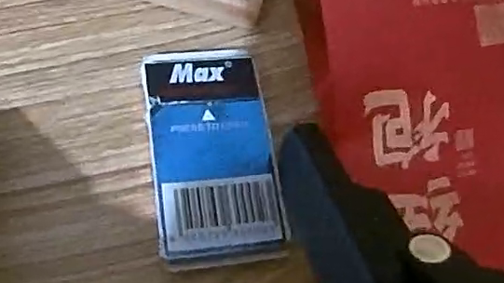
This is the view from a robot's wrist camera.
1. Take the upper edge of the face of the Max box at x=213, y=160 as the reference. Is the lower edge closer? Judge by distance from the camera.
Yes
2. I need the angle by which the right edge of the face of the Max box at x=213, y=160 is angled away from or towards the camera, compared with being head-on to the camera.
9 degrees away from the camera
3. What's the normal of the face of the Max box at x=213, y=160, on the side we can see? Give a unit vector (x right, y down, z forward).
(0.21, -0.36, -0.91)
